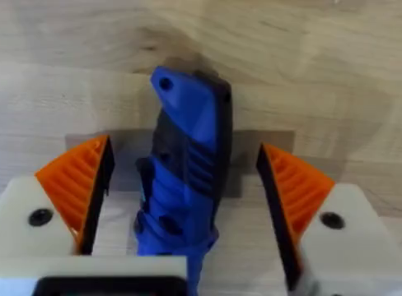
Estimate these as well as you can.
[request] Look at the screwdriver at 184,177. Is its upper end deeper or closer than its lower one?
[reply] closer
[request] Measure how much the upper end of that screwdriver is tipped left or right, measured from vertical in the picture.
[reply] 8° right
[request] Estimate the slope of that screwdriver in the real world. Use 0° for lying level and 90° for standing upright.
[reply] 4°
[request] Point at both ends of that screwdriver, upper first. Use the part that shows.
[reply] 198,70 and 168,292
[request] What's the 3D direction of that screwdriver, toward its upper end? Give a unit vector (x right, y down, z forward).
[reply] x=0.14, y=-0.94, z=-0.30
